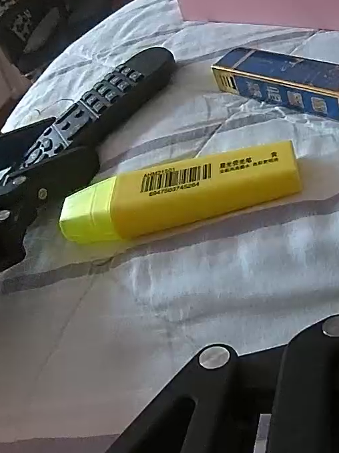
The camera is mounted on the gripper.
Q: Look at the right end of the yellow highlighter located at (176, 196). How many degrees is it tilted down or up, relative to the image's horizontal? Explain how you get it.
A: Ends: right (296, 163); left (60, 230)
Result: Up by 16°
